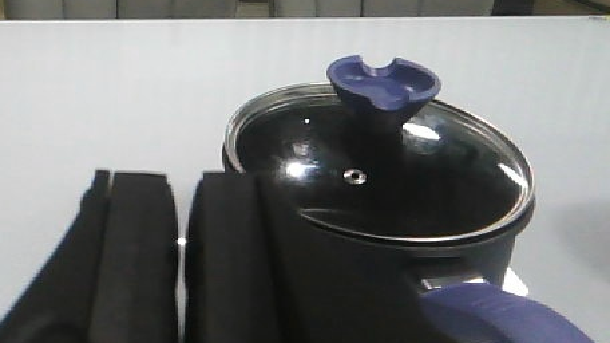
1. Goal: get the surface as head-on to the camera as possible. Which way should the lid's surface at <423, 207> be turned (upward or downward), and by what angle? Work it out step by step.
Normal (right, down, forward): [0.10, -0.82, -0.56]
Result: Turn it down by 54 degrees.
